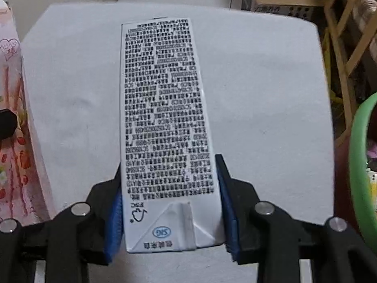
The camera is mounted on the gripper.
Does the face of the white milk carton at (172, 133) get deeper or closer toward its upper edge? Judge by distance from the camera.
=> Deeper.
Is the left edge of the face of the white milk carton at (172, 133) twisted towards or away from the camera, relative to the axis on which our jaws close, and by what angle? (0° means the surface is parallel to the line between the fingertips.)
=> Away by 3 degrees.
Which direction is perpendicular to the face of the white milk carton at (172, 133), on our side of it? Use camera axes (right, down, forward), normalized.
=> (0.02, -0.28, -0.96)
